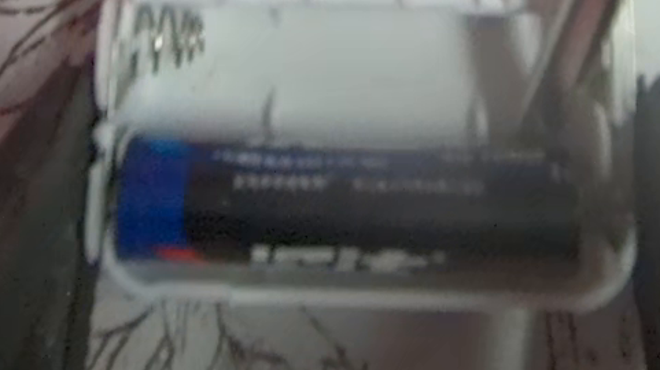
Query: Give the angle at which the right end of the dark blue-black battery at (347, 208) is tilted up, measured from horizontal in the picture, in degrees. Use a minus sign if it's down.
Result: -1
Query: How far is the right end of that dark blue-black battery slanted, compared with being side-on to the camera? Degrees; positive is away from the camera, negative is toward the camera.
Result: -1
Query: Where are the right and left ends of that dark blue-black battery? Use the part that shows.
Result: (580, 211) and (112, 204)
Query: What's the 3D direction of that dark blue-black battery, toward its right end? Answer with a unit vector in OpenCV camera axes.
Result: (1.00, 0.02, -0.04)
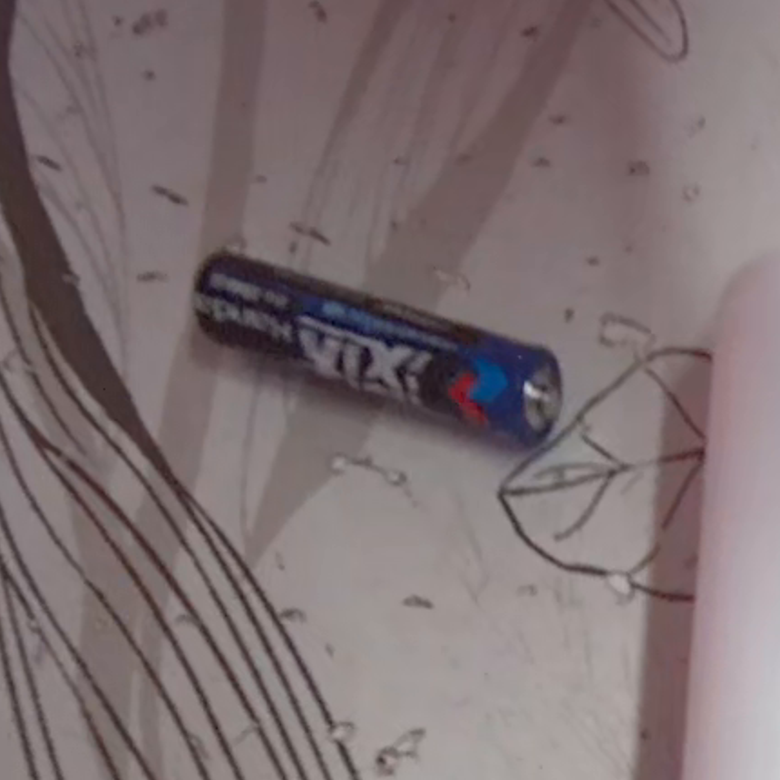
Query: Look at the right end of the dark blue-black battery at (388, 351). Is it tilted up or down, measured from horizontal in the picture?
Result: Down.
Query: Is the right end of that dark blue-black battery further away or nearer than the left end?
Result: Nearer.
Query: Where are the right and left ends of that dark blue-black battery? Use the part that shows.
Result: (562, 408) and (193, 287)
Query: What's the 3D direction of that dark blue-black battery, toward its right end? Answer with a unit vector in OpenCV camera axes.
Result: (0.82, 0.20, -0.54)
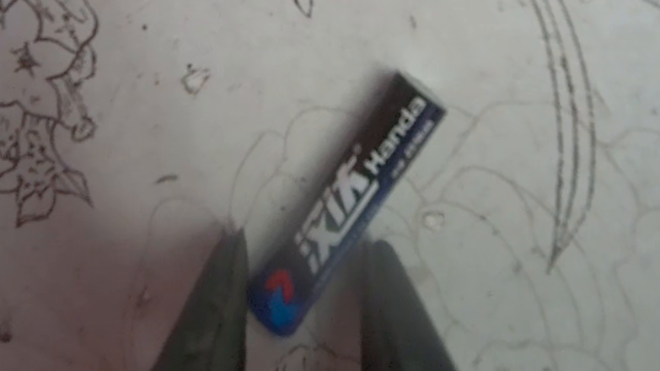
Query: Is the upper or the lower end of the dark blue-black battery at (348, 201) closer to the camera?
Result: Upper.
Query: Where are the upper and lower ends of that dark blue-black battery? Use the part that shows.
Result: (425, 91) and (262, 323)
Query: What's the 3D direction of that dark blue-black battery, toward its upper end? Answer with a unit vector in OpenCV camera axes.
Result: (0.60, -0.74, -0.30)
